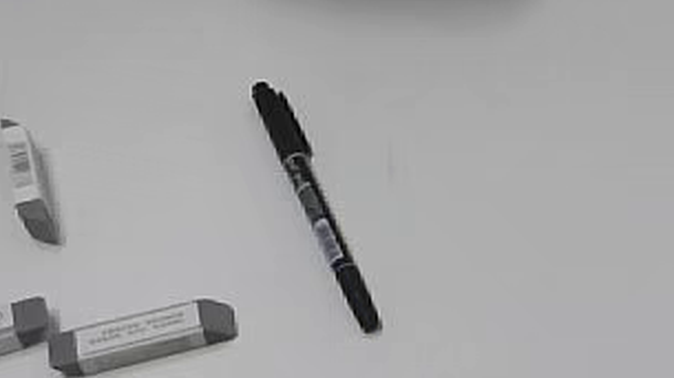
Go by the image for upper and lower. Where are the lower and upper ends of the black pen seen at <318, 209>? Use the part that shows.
<372, 333> and <261, 81>
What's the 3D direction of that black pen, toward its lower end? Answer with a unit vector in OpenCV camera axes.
x=0.31, y=0.69, z=-0.66
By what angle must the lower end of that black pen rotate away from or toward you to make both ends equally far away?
turn it 41 degrees away from me
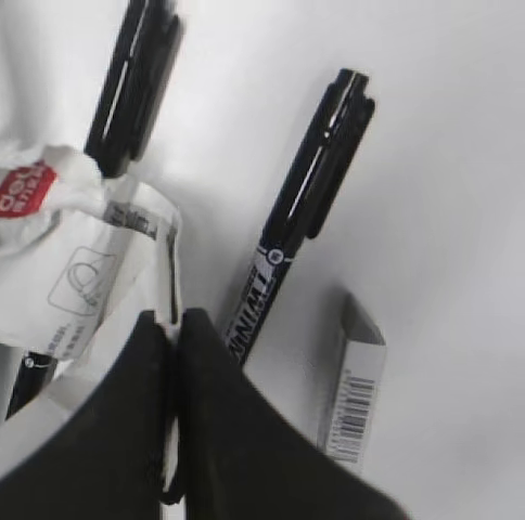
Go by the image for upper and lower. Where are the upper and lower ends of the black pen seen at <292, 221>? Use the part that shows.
<364, 75> and <226, 356>
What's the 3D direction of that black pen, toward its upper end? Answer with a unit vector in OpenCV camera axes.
x=0.41, y=-0.87, z=-0.27
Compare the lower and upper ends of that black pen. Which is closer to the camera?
the upper end
